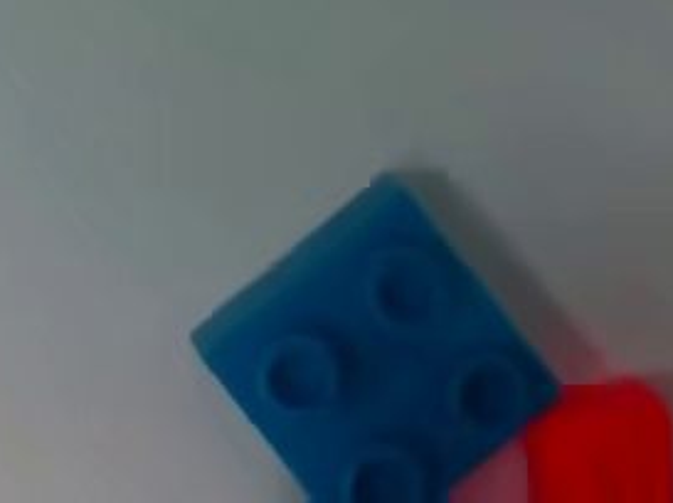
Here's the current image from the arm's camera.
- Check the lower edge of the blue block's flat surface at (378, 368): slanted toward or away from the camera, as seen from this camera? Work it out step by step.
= Normal (right, down, forward): (0.27, 0.17, -0.95)
Result: Away.
